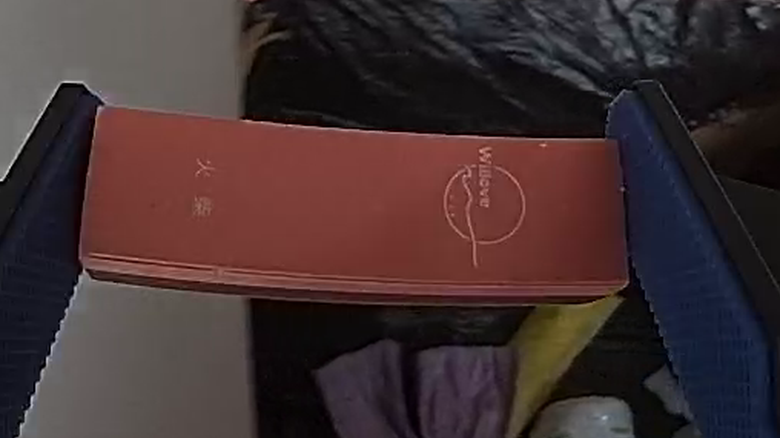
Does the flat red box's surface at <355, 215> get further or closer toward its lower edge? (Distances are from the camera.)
Closer
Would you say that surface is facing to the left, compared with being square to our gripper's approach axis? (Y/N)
N
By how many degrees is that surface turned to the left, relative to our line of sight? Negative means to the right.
-9
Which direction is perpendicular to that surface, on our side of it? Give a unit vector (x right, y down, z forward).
[0.19, -0.14, -0.97]
